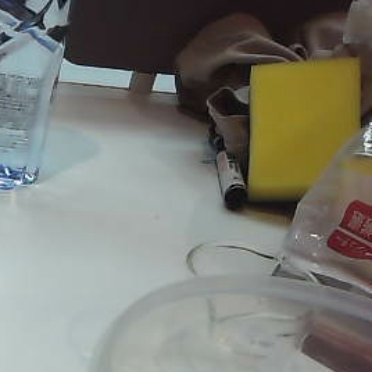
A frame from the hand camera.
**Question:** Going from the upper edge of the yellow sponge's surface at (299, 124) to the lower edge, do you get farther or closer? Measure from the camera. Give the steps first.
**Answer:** Normal (right, down, forward): x=-0.08, y=-0.42, z=-0.91
Result: Closer.

